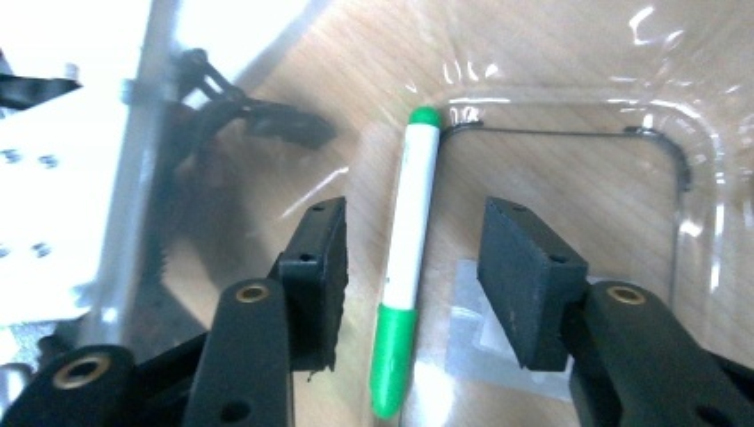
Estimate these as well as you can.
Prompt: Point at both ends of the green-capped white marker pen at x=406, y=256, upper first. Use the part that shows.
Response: x=425, y=107 and x=384, y=418

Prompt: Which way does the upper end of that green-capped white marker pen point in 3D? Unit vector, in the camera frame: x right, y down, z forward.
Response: x=0.13, y=-0.99, z=0.06

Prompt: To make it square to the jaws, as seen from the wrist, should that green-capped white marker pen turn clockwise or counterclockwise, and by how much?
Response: turn it counterclockwise by 8°

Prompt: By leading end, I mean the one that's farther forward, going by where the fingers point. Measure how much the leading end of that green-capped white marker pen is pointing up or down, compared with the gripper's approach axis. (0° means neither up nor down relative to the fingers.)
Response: up by 69°

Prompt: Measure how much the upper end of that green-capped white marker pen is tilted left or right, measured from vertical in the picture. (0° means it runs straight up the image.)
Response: right by 7°

